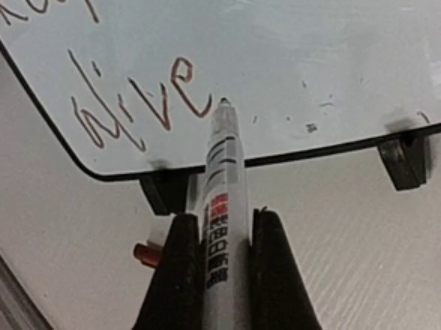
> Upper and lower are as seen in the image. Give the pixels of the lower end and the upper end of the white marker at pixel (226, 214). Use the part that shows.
(226, 329) and (226, 99)
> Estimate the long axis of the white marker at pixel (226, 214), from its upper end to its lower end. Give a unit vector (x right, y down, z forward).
(-0.01, 0.43, -0.90)
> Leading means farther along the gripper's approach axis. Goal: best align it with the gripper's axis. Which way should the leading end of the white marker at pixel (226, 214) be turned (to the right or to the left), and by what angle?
0 degrees
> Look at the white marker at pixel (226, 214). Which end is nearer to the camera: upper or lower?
lower
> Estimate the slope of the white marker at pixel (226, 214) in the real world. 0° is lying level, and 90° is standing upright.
42 degrees
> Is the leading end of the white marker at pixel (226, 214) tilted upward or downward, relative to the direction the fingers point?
down
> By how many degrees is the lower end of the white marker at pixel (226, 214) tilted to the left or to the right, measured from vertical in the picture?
0 degrees
